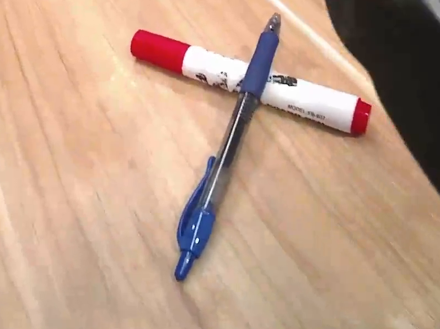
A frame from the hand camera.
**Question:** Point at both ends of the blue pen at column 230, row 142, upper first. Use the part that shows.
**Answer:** column 278, row 15 and column 172, row 277

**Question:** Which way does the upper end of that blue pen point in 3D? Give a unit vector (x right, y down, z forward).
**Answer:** [0.38, -0.85, 0.36]

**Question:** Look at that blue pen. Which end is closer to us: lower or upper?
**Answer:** Lower.

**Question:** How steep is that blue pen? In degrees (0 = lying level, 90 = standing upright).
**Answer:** 12°.

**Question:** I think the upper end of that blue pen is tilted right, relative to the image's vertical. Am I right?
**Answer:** Yes.

